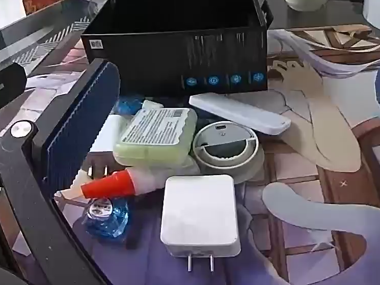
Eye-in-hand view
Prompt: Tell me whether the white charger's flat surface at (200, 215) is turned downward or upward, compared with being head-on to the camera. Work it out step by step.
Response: Normal (right, down, forward): (-0.16, -0.66, -0.73)
Result: up

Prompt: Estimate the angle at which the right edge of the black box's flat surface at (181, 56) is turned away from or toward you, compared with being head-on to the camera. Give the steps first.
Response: Normal (right, down, forward): (-0.06, 0.75, -0.66)
Result: toward by 7°

